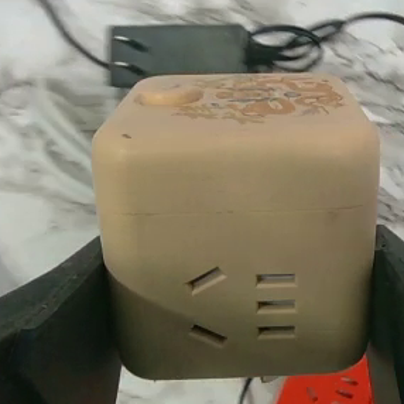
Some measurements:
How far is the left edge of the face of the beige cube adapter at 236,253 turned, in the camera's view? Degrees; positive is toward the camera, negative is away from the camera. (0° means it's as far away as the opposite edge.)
0
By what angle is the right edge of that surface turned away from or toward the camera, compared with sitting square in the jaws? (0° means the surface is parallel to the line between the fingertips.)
Away from the camera by 4°.
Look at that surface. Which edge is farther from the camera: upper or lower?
The lower edge.
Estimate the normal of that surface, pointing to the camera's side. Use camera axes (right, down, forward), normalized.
x=-0.06, y=0.42, z=-0.91
